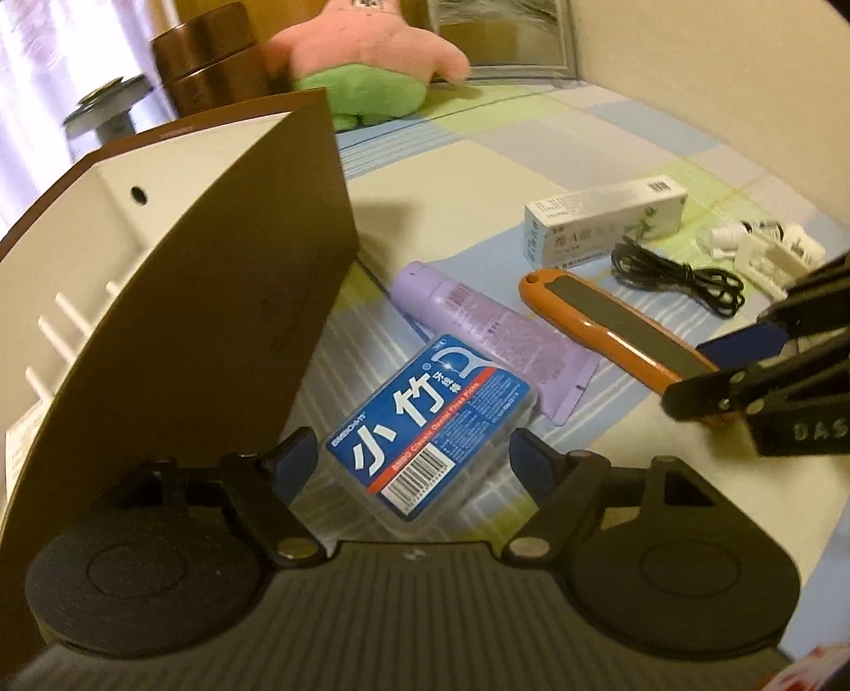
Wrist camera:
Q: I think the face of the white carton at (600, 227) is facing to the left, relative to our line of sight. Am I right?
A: No.
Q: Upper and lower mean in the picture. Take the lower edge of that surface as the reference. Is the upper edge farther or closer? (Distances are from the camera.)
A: Closer.
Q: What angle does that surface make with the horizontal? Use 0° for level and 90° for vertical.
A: 87°.
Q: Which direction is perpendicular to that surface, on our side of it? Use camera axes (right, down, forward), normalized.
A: (0.32, 0.71, -0.63)
